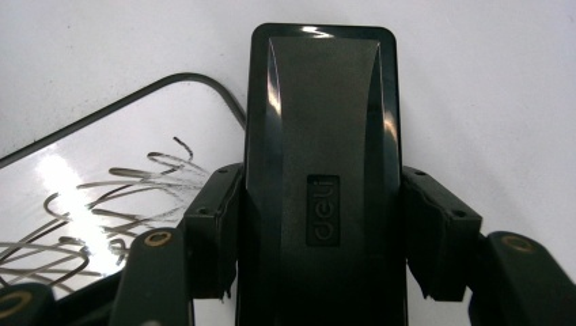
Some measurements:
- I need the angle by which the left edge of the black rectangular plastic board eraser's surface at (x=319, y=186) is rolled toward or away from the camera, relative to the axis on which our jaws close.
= 0°
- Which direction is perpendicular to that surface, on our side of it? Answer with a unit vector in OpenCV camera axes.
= (0.01, -0.15, -0.99)
